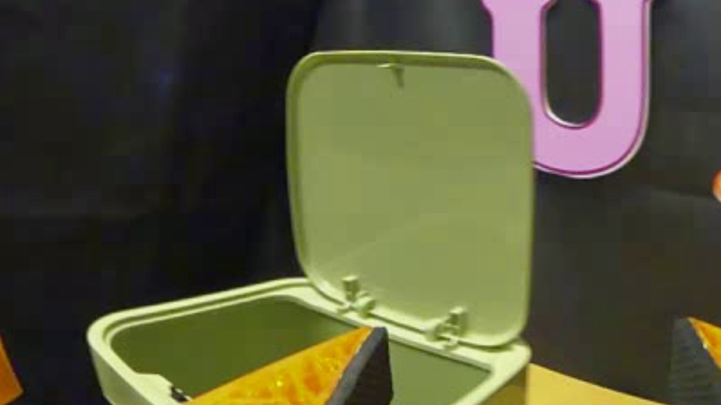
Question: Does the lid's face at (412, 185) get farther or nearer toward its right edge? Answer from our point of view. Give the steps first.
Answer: Normal (right, down, forward): x=-0.64, y=0.27, z=-0.72
Result: Nearer

